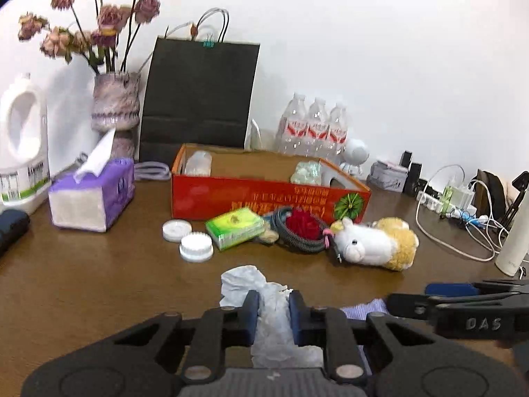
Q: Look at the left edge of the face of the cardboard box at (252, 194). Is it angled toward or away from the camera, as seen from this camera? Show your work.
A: Normal (right, down, forward): (0.23, 0.41, -0.89)
Result: Toward
